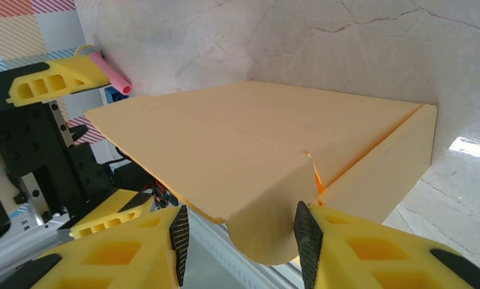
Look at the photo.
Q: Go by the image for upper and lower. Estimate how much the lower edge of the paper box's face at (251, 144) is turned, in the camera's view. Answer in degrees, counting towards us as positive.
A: 67
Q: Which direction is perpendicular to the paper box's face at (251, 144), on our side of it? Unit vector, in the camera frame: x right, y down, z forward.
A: (-0.07, -0.92, -0.39)
